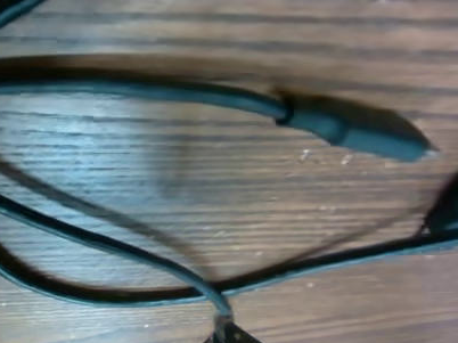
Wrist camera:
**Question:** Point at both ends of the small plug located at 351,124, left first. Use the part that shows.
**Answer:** 280,102 and 437,150

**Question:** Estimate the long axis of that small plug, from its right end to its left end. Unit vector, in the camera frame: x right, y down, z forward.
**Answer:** [-0.87, -0.26, -0.42]

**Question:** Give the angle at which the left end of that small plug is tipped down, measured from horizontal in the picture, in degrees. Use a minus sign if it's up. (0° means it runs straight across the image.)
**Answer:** -17

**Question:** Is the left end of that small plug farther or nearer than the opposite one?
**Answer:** nearer

